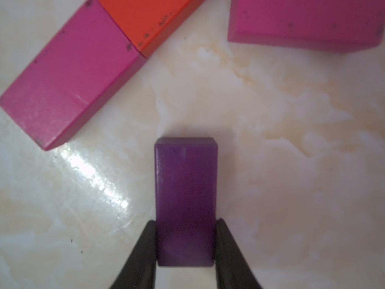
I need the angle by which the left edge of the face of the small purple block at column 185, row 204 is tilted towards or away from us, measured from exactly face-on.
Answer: towards by 2°
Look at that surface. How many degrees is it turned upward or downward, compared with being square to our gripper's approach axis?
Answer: up by 19°
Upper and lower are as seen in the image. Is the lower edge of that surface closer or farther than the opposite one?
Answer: farther
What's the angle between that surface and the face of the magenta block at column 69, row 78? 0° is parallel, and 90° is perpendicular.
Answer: 2°
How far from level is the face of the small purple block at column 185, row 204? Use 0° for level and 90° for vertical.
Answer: 2°
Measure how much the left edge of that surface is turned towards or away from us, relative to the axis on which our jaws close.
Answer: towards by 1°
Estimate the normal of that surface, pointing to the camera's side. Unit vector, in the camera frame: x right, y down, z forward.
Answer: [0.06, 0.22, -0.97]
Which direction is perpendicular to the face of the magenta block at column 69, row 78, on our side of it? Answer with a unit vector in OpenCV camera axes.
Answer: [0.07, 0.25, -0.97]
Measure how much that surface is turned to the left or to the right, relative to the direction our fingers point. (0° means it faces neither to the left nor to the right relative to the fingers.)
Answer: right by 1°
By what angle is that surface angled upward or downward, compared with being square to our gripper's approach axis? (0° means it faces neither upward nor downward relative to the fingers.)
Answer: up by 17°
